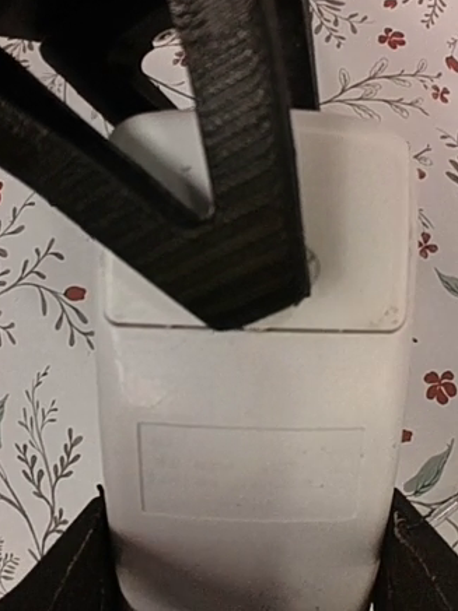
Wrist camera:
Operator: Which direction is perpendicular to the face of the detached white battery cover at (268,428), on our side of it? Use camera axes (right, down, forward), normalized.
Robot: [-0.07, 0.13, -0.99]
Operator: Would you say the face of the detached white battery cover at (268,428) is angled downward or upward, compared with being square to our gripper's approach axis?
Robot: upward
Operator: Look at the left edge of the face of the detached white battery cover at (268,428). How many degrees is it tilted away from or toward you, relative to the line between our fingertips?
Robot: 3 degrees away from me
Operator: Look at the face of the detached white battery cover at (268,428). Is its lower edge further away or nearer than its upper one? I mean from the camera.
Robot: further away
